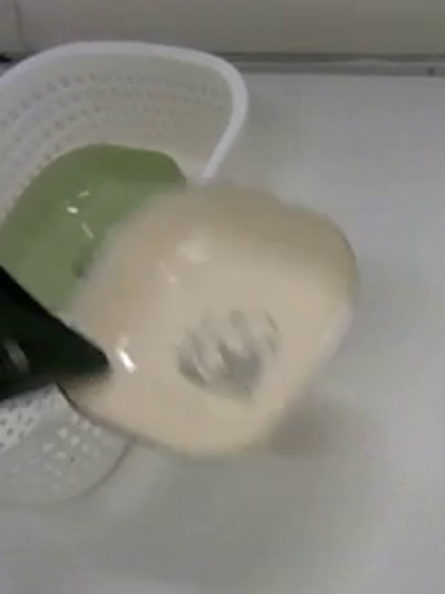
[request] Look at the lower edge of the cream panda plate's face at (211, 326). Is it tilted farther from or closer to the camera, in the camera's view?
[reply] Closer
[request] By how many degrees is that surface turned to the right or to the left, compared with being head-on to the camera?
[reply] 27° left
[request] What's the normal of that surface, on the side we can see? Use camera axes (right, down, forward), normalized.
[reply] (-0.39, -0.48, -0.79)
